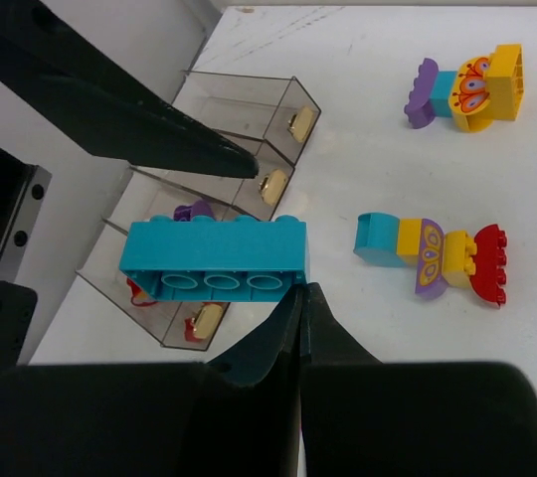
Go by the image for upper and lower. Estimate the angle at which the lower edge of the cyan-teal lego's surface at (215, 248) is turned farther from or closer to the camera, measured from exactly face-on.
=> Closer by 27 deg
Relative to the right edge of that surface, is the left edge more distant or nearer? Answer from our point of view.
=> More distant
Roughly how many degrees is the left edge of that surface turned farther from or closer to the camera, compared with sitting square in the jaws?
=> Farther by 1 deg
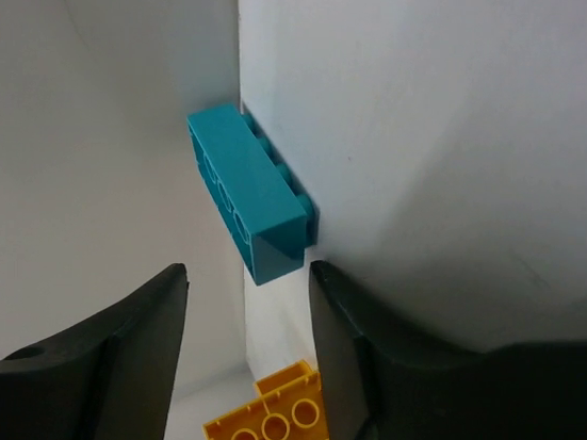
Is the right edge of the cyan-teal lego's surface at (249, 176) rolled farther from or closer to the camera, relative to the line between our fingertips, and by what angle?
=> Closer by 1 deg
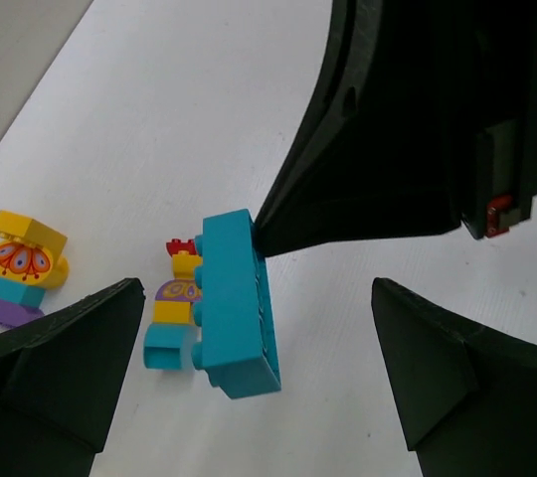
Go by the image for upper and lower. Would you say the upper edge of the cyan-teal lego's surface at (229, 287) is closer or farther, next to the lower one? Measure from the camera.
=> Farther
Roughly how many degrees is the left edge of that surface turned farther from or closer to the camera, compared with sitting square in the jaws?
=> Farther by 11 deg
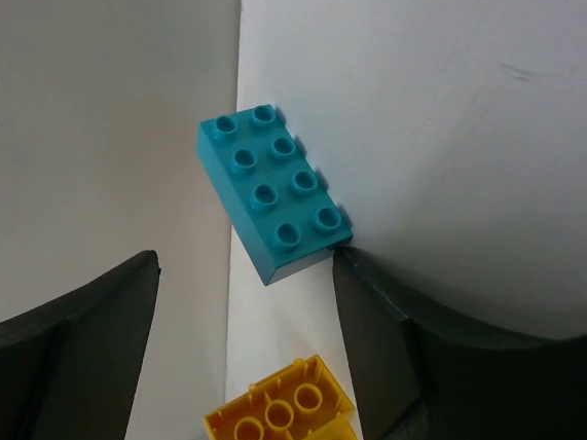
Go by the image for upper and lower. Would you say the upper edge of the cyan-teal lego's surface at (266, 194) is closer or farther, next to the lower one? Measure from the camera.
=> Farther
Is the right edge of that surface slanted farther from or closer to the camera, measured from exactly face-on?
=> Farther
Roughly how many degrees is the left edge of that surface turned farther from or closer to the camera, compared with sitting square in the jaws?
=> Closer by 10 deg
